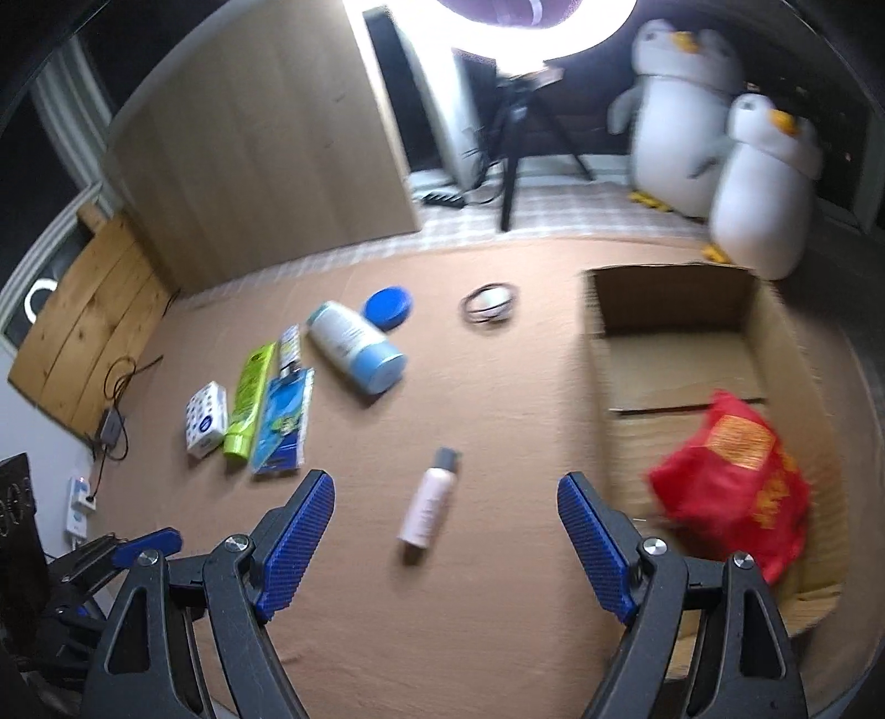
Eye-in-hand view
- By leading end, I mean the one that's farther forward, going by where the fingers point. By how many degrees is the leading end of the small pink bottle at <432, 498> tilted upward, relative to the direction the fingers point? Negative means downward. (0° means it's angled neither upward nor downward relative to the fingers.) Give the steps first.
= Ends: upper <452, 449>; lower <412, 546>
Axis, lower to upper (right, down, forward): x=0.36, y=-0.78, z=0.51
Fingers: x=0.00, y=-0.19, z=0.98
Result: 46
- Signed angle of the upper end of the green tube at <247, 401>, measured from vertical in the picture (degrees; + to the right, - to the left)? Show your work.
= Ends: upper <265, 339>; lower <234, 464>
Result: 14
